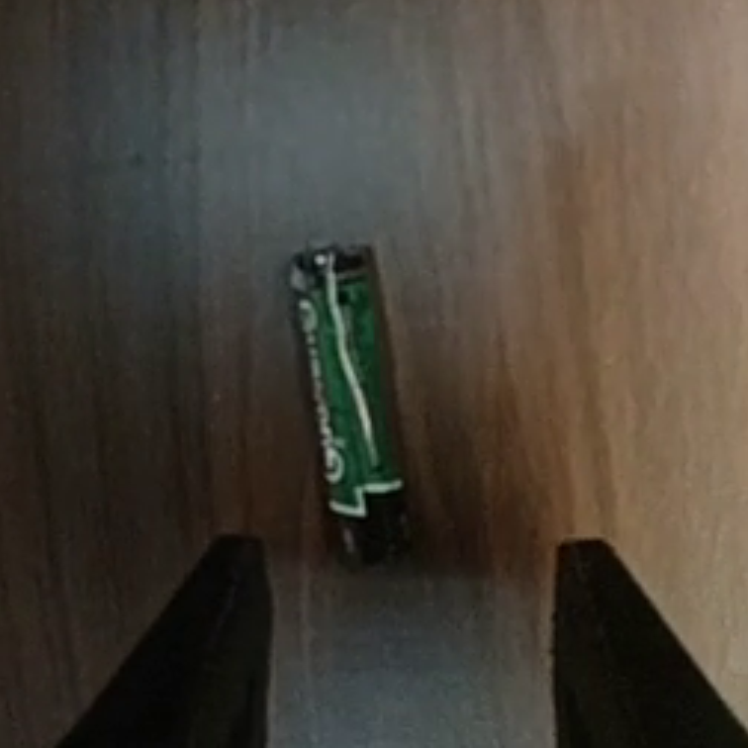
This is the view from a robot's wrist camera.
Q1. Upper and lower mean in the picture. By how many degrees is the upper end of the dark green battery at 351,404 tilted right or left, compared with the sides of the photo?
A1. Left by 9°.

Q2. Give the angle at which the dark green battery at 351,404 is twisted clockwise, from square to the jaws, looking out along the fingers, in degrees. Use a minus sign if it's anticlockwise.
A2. -10

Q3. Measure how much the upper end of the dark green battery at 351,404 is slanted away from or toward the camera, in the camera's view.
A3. Toward by 12°.

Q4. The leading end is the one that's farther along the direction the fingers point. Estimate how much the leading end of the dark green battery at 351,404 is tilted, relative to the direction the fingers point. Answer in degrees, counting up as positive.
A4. 58

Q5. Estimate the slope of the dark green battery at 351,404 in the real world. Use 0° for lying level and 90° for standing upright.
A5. 0°.

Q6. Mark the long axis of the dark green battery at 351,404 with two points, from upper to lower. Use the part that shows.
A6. 328,246 and 376,562

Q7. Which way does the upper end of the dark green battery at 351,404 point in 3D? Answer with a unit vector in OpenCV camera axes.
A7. [-0.14, -0.98, -0.17]

